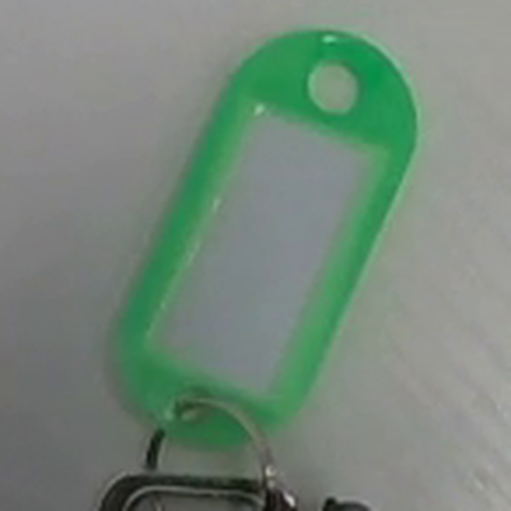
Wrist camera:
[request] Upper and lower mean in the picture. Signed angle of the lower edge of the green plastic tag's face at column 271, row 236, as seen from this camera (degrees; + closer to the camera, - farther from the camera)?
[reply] 7
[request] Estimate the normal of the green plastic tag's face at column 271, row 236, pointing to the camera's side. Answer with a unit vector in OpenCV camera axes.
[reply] (0.00, -0.10, -0.99)
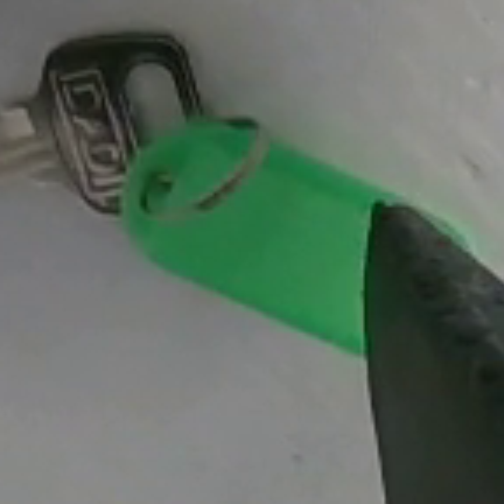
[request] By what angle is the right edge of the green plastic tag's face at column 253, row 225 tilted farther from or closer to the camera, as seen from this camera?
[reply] Closer to the camera by 1 degree
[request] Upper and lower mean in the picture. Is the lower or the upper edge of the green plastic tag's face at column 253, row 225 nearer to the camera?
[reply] The upper edge
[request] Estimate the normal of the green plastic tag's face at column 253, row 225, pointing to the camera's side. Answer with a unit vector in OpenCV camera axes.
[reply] (-0.01, 0.50, -0.87)
